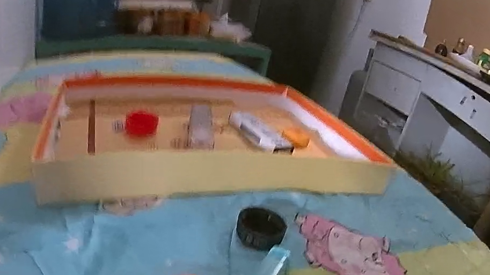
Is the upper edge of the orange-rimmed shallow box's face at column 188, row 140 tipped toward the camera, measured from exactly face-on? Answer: no
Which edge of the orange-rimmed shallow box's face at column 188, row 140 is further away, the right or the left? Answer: right
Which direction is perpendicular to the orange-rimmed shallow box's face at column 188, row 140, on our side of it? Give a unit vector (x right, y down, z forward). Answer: [0.17, -0.93, -0.32]
